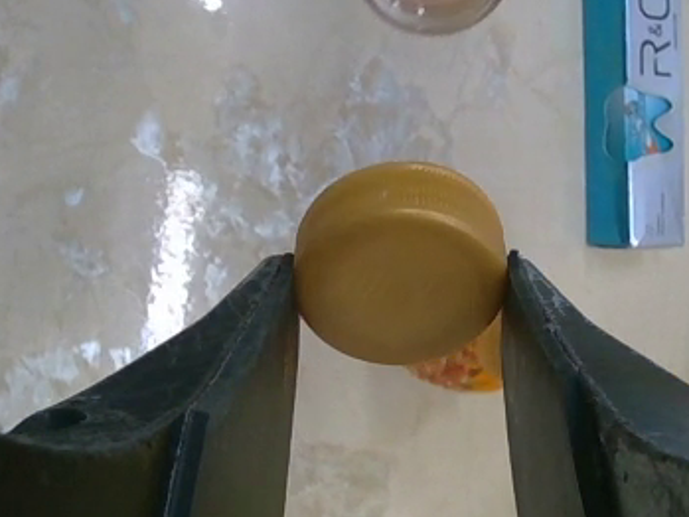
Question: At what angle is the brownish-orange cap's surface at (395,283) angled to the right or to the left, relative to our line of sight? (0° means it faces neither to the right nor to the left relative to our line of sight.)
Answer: 0 deg.

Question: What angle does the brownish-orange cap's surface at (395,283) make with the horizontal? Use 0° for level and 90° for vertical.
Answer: 37 deg.

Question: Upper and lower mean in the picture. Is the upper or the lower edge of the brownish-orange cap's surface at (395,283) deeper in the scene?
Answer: The lower edge.

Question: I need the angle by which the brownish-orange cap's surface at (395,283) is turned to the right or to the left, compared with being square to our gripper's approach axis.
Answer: 1 deg to the right.

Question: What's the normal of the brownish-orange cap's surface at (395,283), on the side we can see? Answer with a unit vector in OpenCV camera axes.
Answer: [-0.05, 0.54, -0.84]

